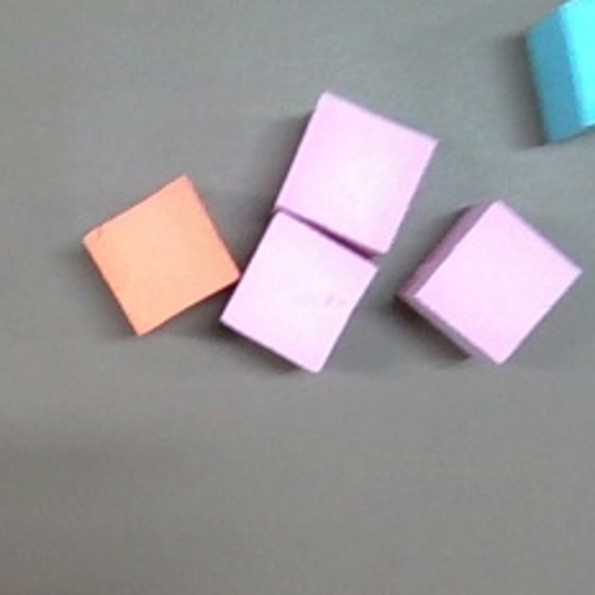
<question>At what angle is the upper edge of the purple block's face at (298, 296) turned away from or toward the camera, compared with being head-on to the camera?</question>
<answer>0 deg</answer>
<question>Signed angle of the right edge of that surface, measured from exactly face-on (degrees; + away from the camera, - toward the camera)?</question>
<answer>5</answer>
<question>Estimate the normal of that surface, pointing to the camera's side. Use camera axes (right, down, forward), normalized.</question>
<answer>x=0.09, y=0.00, z=-1.00</answer>
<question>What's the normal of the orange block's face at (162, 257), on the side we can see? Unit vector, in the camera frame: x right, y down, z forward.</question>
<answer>x=0.11, y=0.01, z=-0.99</answer>
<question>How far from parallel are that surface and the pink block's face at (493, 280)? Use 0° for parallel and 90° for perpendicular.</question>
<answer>4 deg</answer>
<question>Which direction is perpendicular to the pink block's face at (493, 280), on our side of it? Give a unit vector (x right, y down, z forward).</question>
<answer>x=0.04, y=0.02, z=-1.00</answer>
